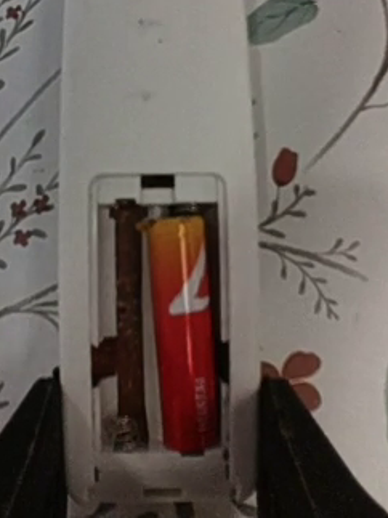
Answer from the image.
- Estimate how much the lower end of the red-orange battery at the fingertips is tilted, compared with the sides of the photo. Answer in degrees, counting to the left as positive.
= -5
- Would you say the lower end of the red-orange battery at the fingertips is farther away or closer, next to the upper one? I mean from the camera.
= Farther away.
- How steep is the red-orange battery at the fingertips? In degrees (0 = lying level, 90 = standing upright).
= 6°.
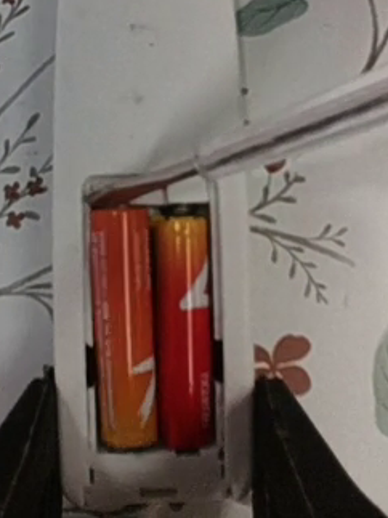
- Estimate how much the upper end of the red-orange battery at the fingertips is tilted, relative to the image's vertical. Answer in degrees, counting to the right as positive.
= 0
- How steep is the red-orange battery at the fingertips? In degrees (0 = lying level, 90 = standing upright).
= 2°.
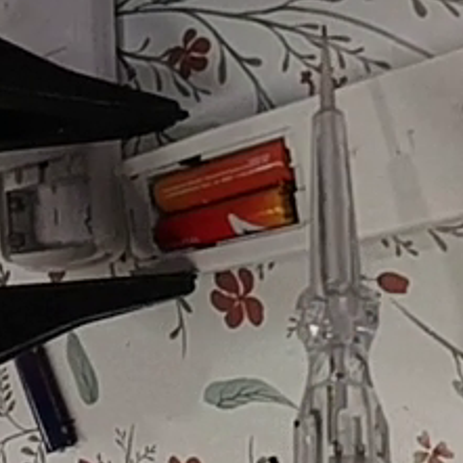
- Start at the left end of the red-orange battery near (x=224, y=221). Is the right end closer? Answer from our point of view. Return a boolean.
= True
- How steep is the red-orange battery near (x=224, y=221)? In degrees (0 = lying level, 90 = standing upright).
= 4°.
